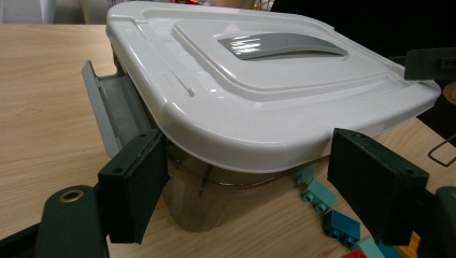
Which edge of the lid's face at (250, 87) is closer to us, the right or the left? The left edge
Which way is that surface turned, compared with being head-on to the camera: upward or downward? Upward
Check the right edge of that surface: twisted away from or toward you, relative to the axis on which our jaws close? Away from me
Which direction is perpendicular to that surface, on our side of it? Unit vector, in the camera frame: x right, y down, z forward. [0.24, -0.70, -0.67]
